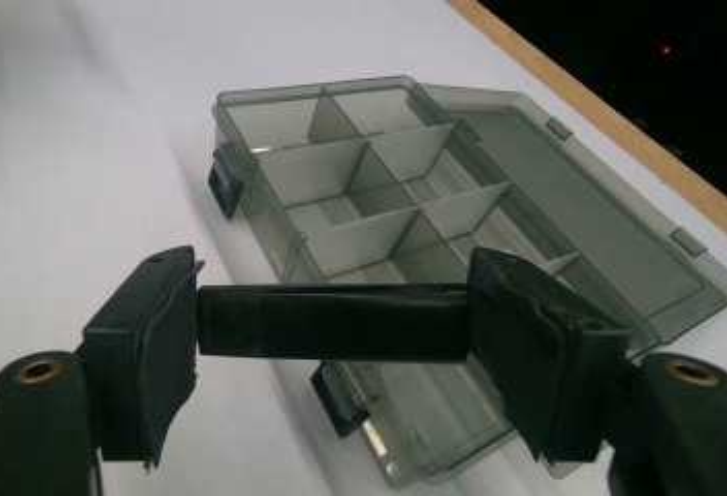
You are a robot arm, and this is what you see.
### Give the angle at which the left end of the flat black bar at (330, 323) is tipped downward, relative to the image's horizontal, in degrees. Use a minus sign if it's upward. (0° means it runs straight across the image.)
1

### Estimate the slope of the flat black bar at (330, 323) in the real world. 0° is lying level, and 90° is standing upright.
17°

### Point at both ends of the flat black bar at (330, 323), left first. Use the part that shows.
(196, 324) and (470, 320)

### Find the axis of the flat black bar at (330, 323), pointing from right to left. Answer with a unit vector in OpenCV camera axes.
(-1.00, 0.03, -0.05)

